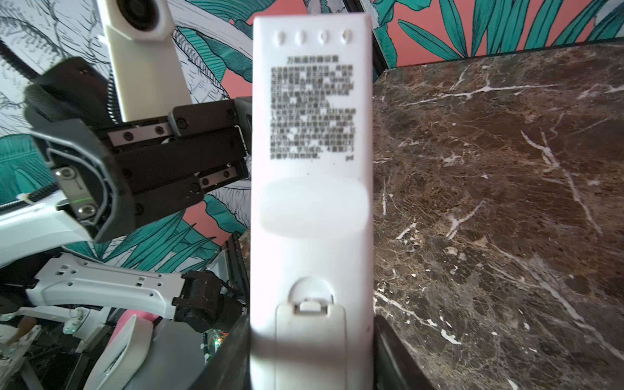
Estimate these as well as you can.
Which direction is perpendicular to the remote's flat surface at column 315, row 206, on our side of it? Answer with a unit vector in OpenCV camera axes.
x=-0.02, y=-0.04, z=-1.00

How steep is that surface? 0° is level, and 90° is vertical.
54 degrees

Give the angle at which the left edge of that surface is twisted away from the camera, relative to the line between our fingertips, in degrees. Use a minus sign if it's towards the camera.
2

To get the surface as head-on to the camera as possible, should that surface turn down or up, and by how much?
0 degrees

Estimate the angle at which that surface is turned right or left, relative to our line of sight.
0 degrees

